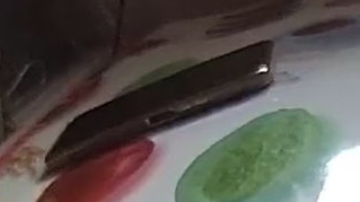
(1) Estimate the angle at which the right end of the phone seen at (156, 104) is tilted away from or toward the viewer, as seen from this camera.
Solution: toward the viewer by 15 degrees
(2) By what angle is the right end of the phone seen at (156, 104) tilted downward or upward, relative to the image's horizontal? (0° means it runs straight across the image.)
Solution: upward by 23 degrees
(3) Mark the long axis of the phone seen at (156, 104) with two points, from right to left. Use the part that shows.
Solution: (277, 57) and (40, 158)
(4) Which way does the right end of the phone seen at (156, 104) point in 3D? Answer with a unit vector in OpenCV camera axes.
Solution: (0.91, -0.35, -0.23)
